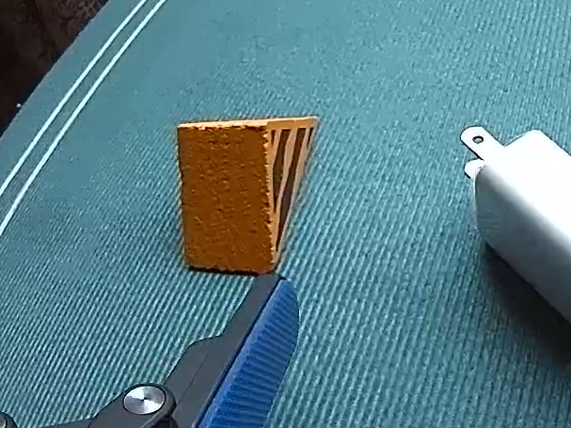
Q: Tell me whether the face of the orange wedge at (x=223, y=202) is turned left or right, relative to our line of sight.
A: Left
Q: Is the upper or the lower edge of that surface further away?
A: The lower edge
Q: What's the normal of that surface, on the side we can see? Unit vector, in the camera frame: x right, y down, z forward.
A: [-0.40, 0.18, -0.90]
